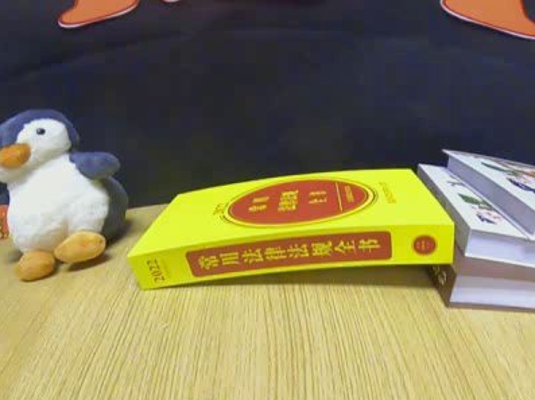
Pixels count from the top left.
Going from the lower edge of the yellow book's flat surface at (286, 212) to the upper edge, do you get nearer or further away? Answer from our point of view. further away
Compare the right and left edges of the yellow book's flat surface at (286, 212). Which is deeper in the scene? left
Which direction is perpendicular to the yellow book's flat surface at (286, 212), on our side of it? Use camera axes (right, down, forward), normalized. (-0.19, -0.93, -0.33)
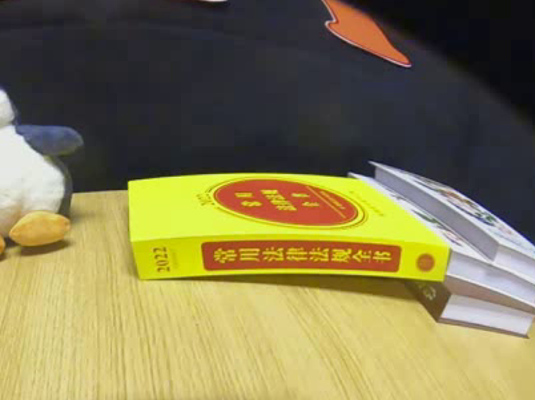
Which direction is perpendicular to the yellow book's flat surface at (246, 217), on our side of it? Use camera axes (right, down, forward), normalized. (0.01, -0.94, -0.35)
